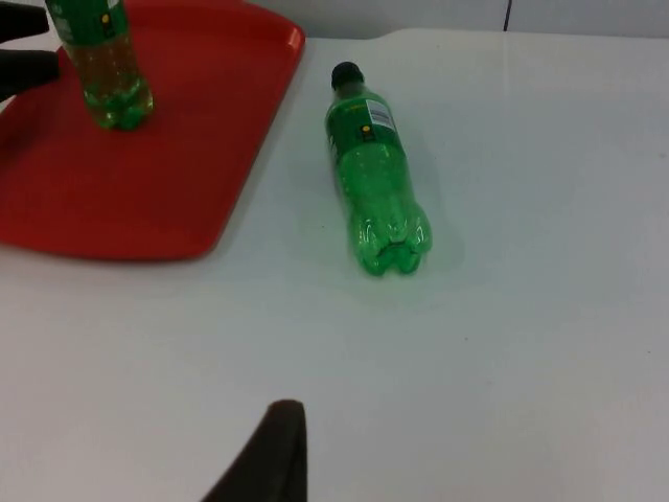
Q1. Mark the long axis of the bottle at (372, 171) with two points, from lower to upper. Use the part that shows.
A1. (399, 275) and (343, 62)

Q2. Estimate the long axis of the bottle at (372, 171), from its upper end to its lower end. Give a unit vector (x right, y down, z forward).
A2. x=0.17, y=0.81, z=-0.56

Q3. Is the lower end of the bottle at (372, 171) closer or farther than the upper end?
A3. Closer

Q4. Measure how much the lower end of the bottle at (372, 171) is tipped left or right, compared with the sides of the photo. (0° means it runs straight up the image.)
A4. 15 deg right

